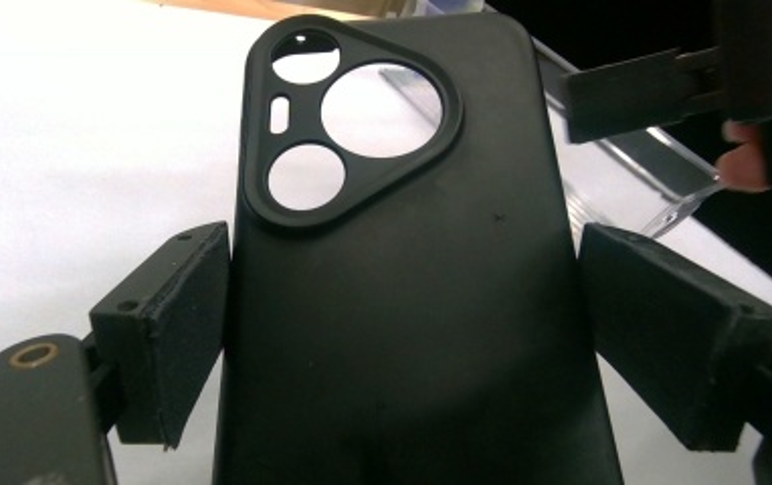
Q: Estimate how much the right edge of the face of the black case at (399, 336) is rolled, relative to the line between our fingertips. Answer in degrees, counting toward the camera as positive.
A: 3
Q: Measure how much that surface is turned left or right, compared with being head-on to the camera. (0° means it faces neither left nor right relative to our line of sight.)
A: 3 degrees right
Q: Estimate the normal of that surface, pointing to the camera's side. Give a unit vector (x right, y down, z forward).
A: (0.02, -0.20, -0.98)
